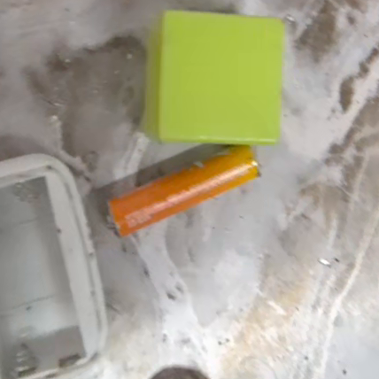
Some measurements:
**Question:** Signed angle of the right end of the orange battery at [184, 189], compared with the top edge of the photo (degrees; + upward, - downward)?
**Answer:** 24

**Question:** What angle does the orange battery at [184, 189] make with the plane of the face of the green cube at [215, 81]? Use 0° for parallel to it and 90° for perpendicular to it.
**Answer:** 0 degrees

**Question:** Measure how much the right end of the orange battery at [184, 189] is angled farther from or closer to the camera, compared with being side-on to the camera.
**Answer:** 7 degrees farther from the camera

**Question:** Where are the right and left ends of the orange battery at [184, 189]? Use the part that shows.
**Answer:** [255, 157] and [113, 221]

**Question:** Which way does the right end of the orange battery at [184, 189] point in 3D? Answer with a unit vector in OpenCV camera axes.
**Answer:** (0.91, -0.38, 0.14)

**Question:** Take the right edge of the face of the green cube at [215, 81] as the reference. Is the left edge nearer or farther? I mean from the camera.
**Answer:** Nearer

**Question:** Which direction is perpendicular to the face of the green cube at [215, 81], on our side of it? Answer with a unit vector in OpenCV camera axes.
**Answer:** (0.20, 0.12, -0.97)

